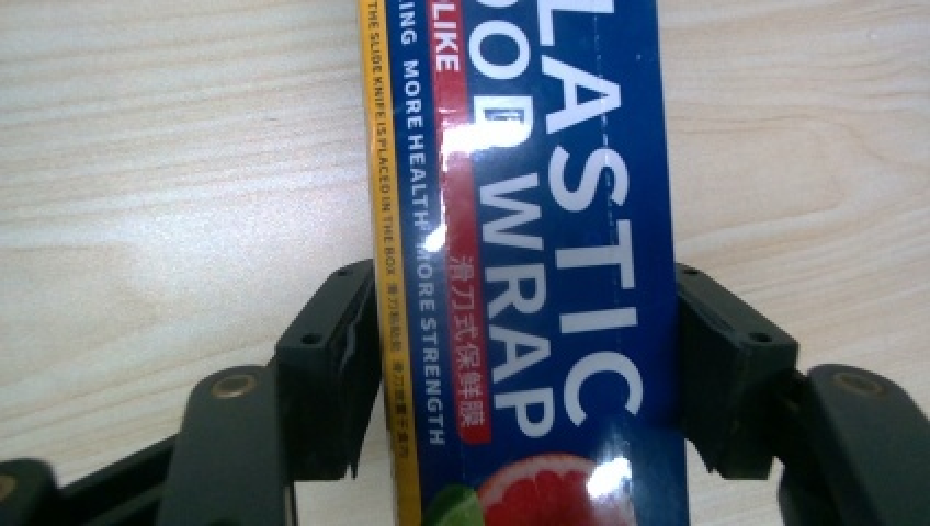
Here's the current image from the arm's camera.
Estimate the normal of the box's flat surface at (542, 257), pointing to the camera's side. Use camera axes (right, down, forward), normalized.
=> x=0.15, y=-0.04, z=-0.99
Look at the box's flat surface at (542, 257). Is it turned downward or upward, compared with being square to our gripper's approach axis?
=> Up
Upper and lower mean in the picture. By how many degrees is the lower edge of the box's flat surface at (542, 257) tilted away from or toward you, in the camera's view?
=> 3 deg toward
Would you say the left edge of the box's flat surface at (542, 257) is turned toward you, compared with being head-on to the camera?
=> Yes
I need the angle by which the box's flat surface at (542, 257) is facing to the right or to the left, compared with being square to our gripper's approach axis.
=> 9 deg right
